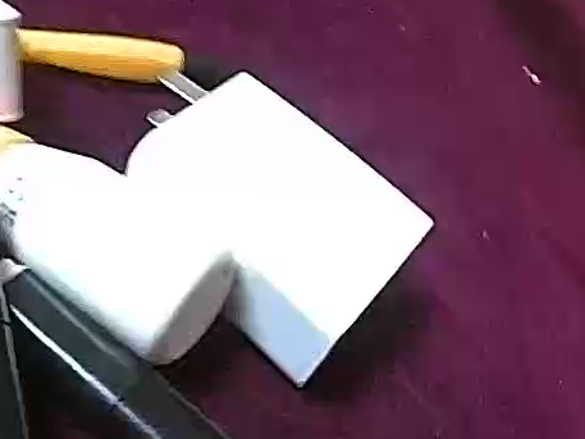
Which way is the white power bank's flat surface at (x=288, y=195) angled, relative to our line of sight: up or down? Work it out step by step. Normal (right, down, forward): (0.32, -0.63, -0.71)
Result: up
